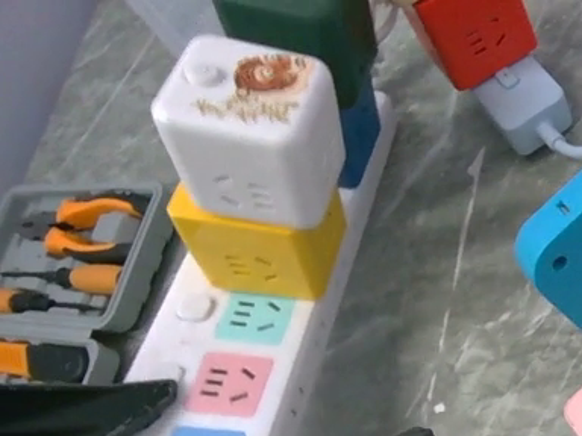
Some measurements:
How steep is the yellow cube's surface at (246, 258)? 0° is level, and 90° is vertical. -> 77 degrees
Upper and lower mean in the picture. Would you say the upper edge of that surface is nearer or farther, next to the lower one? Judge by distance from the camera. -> nearer
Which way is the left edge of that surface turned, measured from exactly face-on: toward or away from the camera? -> away from the camera
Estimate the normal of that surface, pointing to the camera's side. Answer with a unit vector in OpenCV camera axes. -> (-0.30, 0.75, -0.59)
